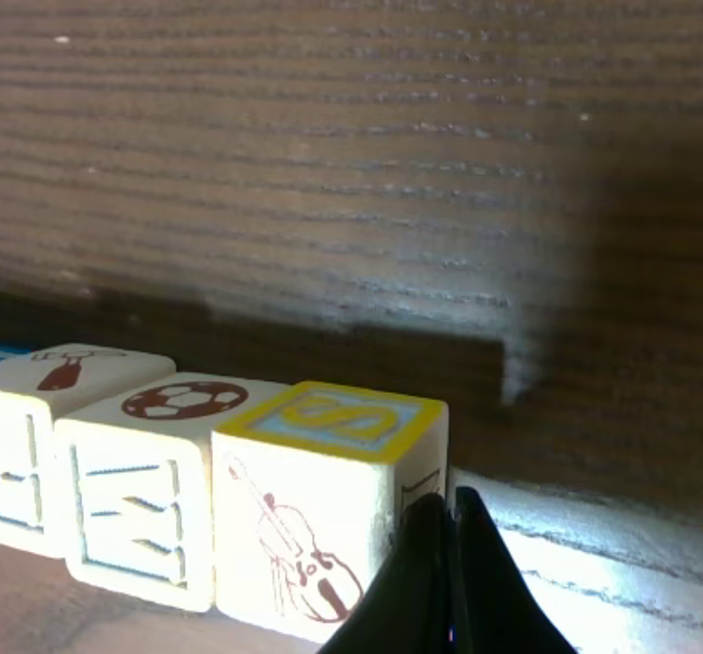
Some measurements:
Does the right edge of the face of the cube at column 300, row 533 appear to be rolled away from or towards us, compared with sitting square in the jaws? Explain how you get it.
Normal (right, down, forward): (-0.41, 0.14, -0.90)
Line between the fingertips: (0.99, 0.01, -0.14)
Result: Towards.
